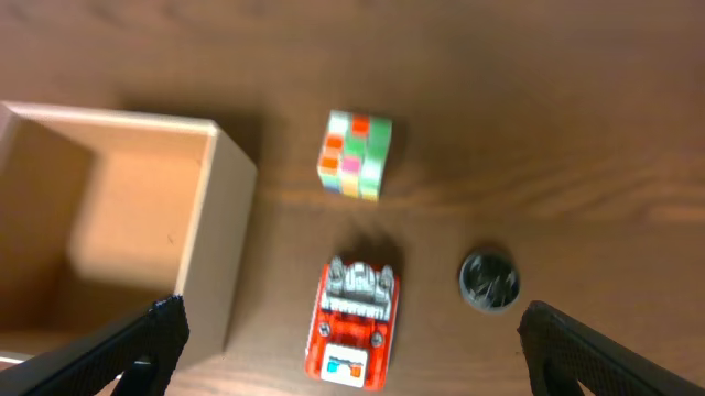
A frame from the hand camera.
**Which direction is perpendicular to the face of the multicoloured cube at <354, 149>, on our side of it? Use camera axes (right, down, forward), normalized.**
x=-0.05, y=-0.24, z=-0.97

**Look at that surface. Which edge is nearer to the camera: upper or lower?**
lower

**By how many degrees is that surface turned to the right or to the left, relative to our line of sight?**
left by 3 deg

